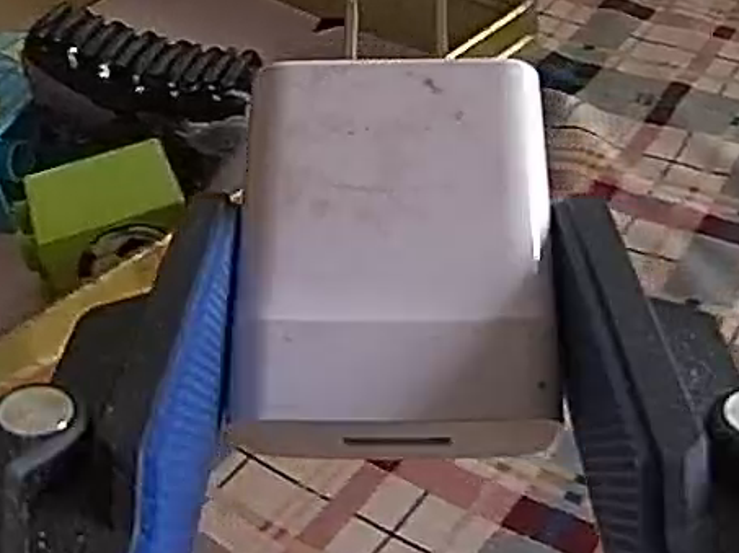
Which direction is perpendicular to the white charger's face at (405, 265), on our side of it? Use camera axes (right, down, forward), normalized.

(0.00, -0.34, -0.94)

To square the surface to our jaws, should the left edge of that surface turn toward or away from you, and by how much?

turn it away from me by 1°

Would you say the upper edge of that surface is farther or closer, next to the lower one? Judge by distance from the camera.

farther

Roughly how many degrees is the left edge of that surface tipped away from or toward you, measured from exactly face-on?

toward by 2°

